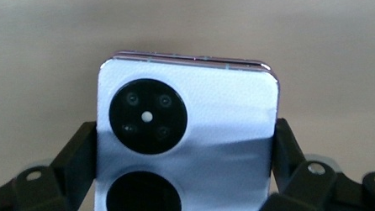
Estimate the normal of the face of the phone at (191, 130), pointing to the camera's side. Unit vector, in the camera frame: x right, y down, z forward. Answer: (-0.04, 0.37, -0.93)
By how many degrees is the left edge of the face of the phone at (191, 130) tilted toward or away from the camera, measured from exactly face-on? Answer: 2° away.
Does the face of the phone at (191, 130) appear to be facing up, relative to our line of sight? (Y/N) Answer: N
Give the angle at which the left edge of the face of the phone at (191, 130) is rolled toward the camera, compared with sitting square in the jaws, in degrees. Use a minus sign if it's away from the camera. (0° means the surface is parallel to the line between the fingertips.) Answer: 0
